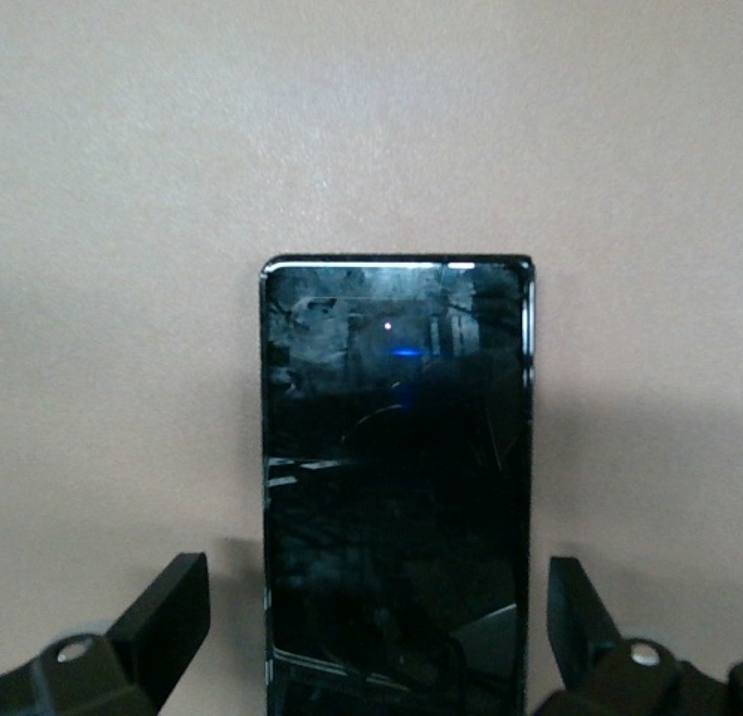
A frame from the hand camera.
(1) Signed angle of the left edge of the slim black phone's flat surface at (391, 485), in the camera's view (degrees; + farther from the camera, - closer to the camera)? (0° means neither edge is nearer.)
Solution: 5
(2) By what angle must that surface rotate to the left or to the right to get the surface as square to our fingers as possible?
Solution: Turn it 2 degrees right.
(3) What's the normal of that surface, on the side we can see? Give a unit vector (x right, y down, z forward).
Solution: [-0.12, 0.06, -0.99]
